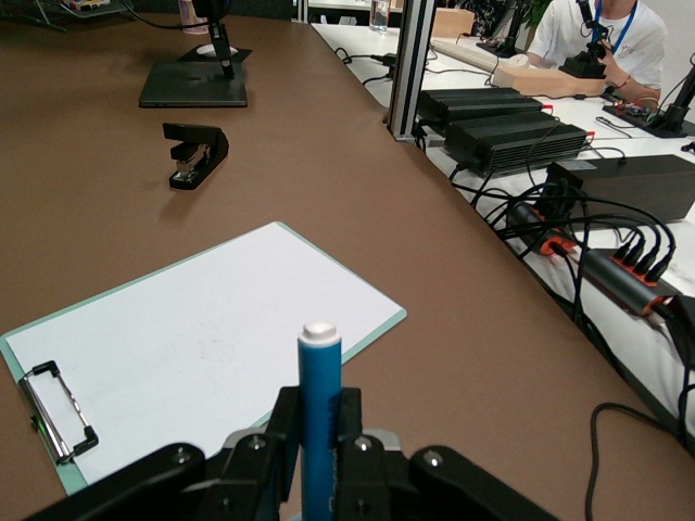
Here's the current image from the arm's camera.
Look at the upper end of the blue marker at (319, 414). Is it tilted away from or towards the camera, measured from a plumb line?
away

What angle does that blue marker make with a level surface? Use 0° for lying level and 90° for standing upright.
60°

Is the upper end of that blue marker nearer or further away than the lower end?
nearer

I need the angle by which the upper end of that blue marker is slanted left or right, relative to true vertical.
2° left

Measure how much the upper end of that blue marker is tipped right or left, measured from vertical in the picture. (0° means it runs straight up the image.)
2° right

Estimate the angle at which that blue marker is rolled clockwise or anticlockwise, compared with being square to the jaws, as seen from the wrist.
3° clockwise

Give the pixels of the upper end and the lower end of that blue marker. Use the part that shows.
(323, 322) and (315, 520)

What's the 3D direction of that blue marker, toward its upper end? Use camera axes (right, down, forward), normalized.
x=0.05, y=-0.99, z=-0.14

